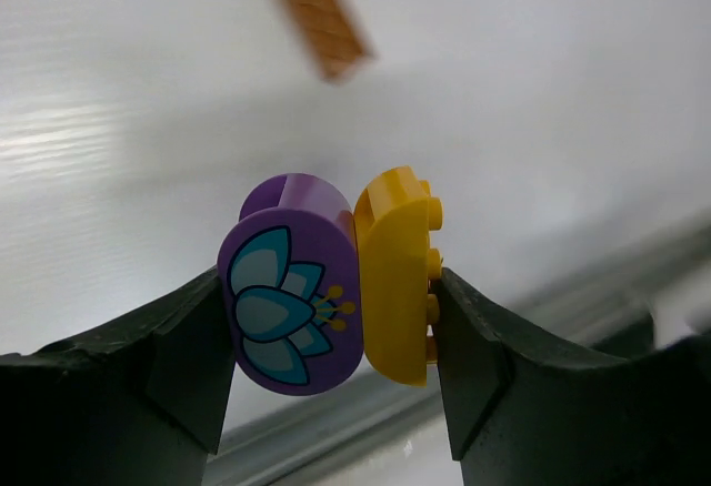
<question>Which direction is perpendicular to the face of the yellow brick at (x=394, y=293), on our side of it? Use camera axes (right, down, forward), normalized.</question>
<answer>(0.03, 0.36, -0.93)</answer>
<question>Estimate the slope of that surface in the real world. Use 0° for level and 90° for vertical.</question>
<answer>25°</answer>
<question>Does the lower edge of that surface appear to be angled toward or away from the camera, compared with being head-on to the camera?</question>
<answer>away from the camera</answer>
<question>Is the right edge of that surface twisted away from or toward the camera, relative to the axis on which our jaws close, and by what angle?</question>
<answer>2° away from the camera</answer>
